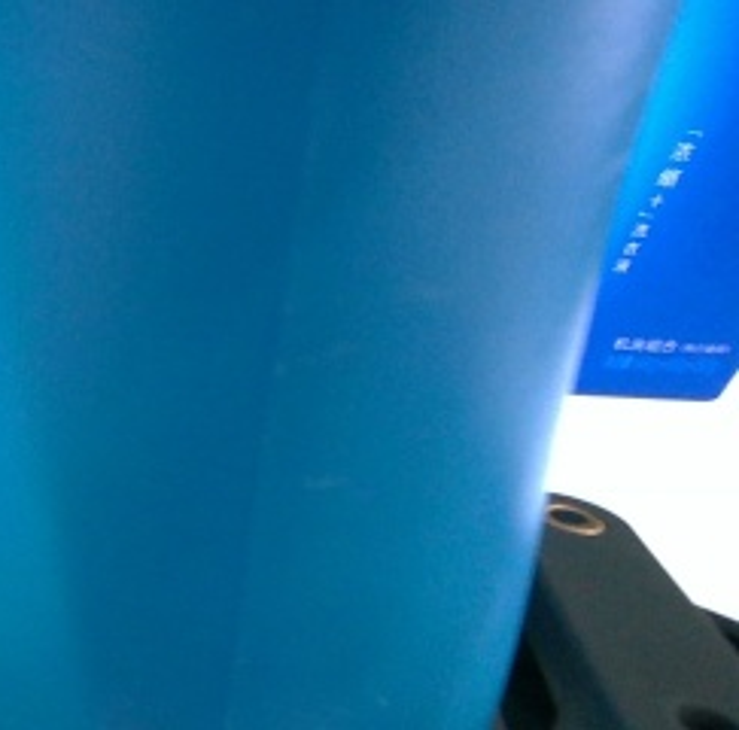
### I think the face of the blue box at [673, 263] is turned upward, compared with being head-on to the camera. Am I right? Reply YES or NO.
NO

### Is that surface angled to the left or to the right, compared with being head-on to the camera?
right

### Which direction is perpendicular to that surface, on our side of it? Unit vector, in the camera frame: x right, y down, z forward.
[0.28, 0.54, -0.79]

